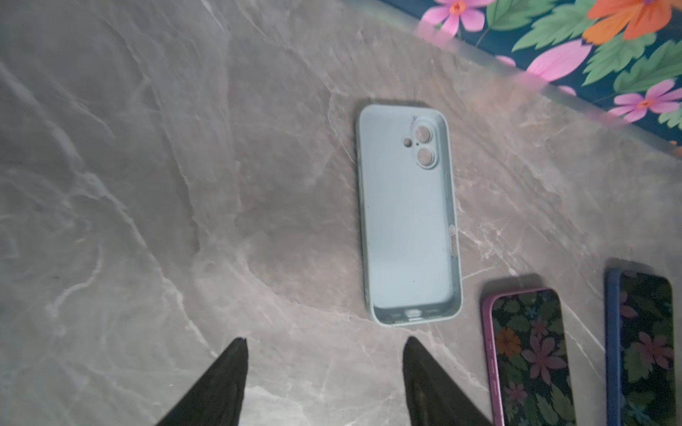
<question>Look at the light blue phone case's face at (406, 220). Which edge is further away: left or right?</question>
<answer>right</answer>
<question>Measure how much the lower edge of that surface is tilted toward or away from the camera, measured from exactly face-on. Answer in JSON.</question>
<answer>{"direction": "toward", "degrees": 7}</answer>
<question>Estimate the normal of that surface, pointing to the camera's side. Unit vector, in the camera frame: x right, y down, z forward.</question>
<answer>x=0.28, y=-0.13, z=-0.95</answer>
